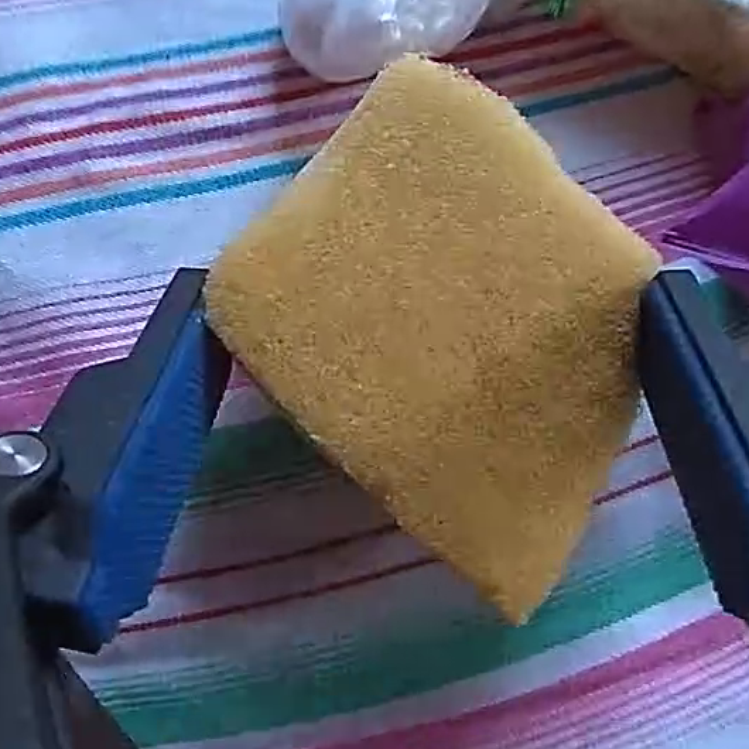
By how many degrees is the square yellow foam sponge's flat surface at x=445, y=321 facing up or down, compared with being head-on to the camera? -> 4 degrees up
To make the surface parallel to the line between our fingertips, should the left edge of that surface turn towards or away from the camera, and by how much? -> turn it 6 degrees away from the camera
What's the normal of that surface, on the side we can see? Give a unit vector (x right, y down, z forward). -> (0.06, -0.01, -1.00)
